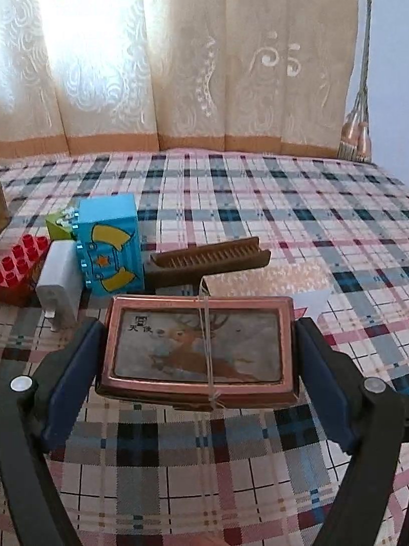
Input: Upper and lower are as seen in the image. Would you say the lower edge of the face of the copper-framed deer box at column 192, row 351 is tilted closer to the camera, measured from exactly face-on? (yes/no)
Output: Yes
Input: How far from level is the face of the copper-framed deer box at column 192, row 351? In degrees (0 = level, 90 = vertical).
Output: 18 degrees
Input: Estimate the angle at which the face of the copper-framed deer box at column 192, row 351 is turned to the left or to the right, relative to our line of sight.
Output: 6 degrees left
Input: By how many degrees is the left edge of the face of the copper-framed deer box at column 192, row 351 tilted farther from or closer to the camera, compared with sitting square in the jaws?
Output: 5 degrees farther
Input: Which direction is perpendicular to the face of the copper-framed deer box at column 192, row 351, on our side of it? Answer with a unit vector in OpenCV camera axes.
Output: (-0.06, -0.52, -0.85)
